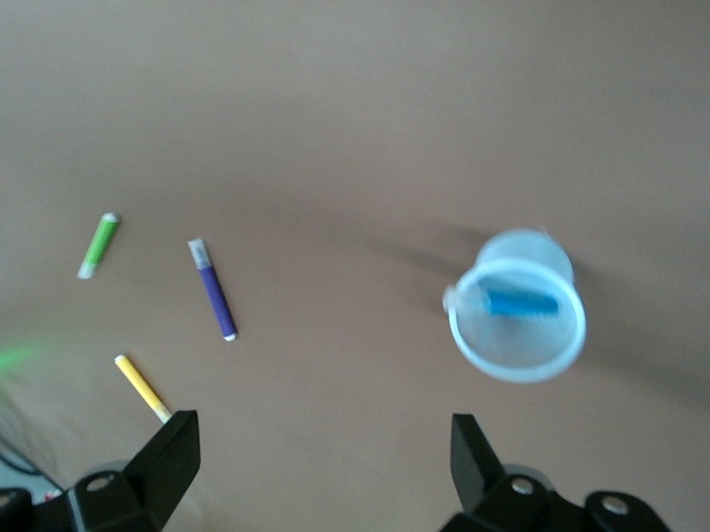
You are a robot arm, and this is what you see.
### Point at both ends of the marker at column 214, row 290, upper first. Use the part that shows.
column 194, row 239 and column 233, row 340

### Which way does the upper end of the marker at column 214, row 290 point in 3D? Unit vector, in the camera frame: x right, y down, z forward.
x=-0.30, y=-0.94, z=-0.18

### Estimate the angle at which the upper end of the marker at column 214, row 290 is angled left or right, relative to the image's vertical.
Left by 21°

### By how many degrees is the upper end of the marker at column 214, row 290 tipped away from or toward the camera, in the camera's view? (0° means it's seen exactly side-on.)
Toward by 8°

